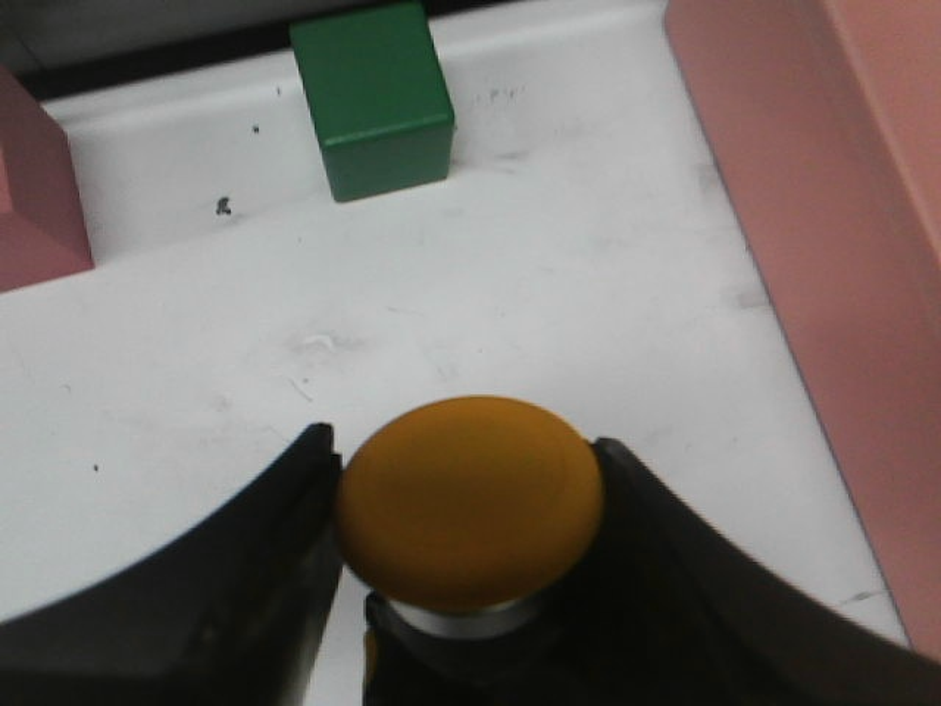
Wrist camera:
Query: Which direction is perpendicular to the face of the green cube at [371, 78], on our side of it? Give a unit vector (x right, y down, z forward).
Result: [0.07, -0.13, -0.99]
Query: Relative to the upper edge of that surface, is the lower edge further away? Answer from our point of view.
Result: No.
